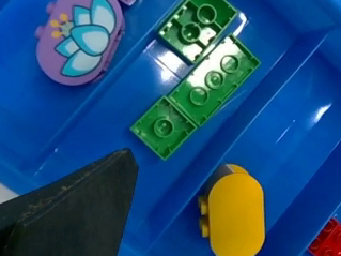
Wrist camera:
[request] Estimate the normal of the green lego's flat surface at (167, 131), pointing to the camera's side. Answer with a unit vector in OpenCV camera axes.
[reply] x=0.00, y=0.05, z=-1.00
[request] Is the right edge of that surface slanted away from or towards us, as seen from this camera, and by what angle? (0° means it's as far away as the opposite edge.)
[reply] 0°
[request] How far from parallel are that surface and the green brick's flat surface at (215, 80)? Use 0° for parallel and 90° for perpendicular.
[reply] 9°
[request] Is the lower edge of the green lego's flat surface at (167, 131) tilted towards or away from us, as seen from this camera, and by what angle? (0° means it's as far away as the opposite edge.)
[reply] 4° away from us
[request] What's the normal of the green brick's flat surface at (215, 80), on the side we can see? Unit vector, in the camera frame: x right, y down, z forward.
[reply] x=0.15, y=0.10, z=-0.98
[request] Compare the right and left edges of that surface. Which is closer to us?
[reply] The left edge
